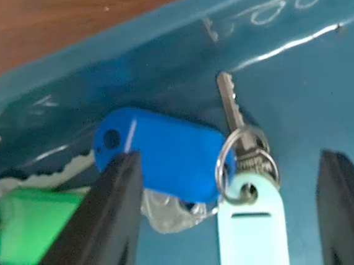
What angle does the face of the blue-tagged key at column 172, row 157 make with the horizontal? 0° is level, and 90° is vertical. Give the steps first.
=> Normal (right, down, forward): [-0.06, 0.11, -0.99]
Up: [-0.11, 0.15, -0.98]
Result: 4 deg
